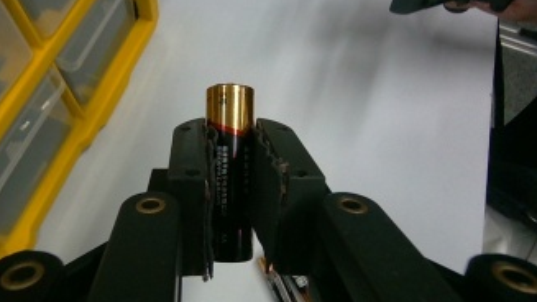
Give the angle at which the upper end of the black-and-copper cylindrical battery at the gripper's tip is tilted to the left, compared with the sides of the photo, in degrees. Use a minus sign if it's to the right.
0
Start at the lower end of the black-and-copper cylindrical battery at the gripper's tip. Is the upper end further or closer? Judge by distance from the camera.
closer
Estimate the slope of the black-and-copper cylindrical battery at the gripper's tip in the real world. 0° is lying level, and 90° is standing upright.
30°
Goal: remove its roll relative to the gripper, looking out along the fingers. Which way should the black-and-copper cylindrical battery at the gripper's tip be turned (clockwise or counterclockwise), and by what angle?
0°
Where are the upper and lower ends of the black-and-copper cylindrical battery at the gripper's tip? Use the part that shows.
column 232, row 84 and column 231, row 261
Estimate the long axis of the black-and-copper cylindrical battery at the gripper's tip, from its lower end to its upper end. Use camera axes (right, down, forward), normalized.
[0.02, -0.99, -0.14]
